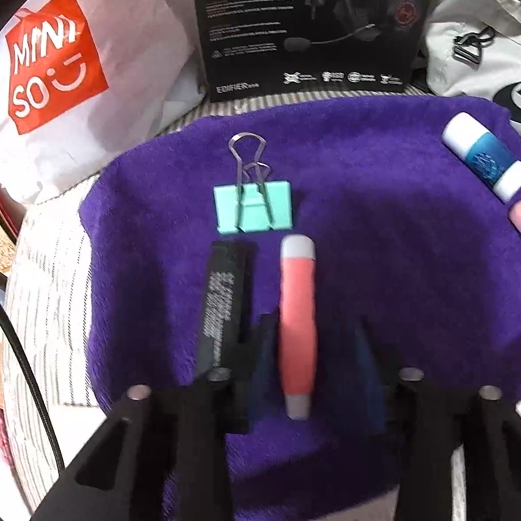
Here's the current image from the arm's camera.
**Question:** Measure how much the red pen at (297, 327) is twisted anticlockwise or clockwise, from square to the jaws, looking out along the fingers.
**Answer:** 1 degree anticlockwise

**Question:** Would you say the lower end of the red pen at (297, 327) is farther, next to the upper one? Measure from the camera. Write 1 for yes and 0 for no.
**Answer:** 0

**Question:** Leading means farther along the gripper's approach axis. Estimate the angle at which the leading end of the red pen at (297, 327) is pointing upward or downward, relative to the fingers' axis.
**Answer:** 48 degrees upward

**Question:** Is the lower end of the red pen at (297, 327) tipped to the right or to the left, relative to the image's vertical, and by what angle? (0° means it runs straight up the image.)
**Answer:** 0 degrees

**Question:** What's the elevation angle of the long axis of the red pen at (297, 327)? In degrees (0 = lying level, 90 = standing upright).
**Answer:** 1 degree

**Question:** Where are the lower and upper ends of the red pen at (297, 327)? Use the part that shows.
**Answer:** (297, 419) and (298, 235)

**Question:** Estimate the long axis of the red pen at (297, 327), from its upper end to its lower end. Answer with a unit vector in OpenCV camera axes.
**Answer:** (-0.07, 0.91, -0.42)

